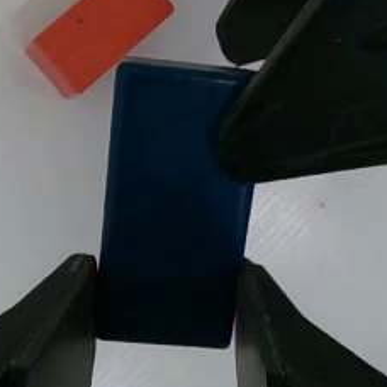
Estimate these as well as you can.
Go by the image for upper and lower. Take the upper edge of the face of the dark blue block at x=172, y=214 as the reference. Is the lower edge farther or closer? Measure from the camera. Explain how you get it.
Normal (right, down, forward): x=0.04, y=0.26, z=-0.96
Result: farther

